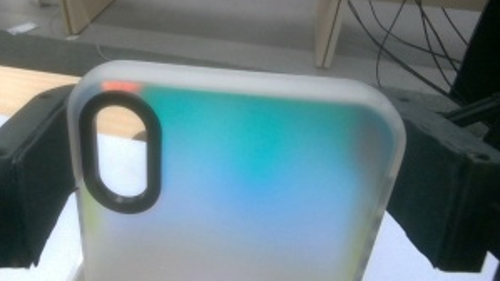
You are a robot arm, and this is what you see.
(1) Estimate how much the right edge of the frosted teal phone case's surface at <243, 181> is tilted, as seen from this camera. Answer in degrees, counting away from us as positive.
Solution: 4
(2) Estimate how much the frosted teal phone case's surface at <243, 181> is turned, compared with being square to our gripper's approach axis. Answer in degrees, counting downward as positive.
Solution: 3
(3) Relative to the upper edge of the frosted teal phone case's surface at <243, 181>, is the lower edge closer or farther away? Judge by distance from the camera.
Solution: farther away
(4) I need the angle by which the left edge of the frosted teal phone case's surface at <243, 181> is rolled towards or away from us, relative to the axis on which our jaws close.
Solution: 5° away from us
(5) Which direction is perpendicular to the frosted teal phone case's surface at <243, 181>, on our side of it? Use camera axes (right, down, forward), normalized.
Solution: x=0.07, y=0.50, z=-0.86
